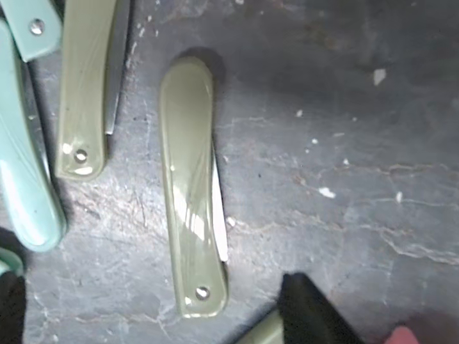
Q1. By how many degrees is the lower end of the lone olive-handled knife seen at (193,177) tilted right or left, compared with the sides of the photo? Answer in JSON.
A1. {"direction": "right", "degrees": 4}

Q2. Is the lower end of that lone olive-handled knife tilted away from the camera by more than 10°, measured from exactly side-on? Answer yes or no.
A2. yes

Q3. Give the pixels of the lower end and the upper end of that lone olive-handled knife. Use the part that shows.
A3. (201,317) and (185,56)

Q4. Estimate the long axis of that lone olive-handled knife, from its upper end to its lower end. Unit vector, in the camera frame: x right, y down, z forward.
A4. (0.04, 0.95, 0.32)

